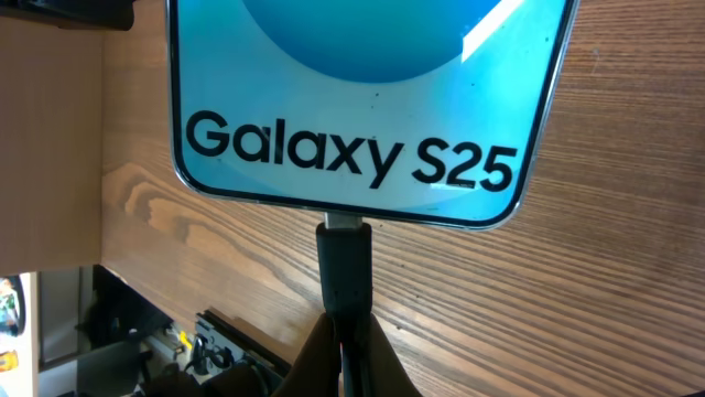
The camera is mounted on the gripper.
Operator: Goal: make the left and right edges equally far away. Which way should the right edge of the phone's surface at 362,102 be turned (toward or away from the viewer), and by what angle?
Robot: Turn it away from the viewer by 2°.
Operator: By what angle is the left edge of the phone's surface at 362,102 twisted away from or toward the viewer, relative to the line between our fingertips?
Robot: Away by 4°.
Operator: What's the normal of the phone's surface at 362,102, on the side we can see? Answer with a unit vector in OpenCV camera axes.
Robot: [-0.06, 0.26, -0.96]
